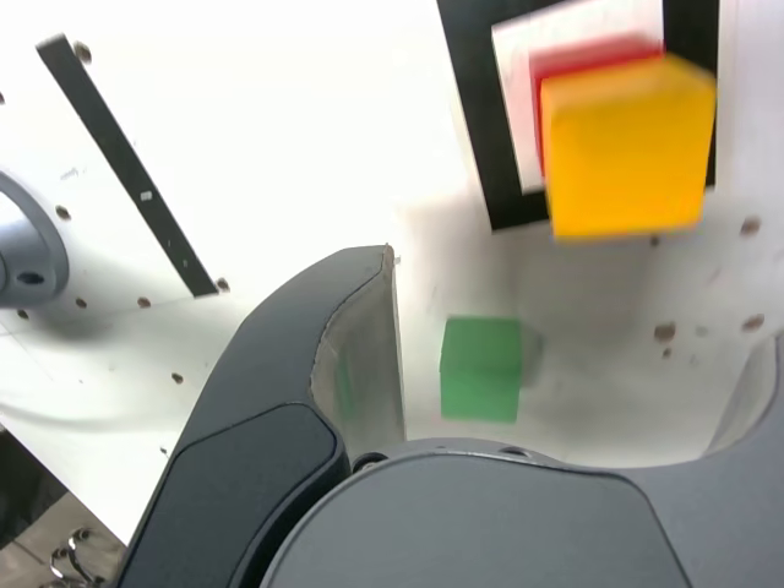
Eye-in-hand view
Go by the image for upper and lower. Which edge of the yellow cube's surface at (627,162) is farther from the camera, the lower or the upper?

The lower edge.

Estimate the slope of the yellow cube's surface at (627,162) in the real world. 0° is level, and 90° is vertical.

1°.

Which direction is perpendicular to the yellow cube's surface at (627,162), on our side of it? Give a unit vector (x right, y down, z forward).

[-0.18, 0.53, -0.83]

